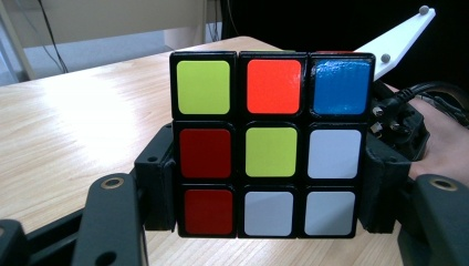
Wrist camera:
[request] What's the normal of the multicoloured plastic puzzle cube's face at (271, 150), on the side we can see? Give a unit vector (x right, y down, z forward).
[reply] (-0.08, 0.17, -0.98)
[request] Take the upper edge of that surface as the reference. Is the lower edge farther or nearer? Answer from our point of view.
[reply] Farther.
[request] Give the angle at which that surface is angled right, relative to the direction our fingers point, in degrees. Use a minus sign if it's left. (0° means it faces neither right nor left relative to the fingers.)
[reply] -5
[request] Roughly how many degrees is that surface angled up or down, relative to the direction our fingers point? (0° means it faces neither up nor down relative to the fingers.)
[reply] Up by 8 degrees.
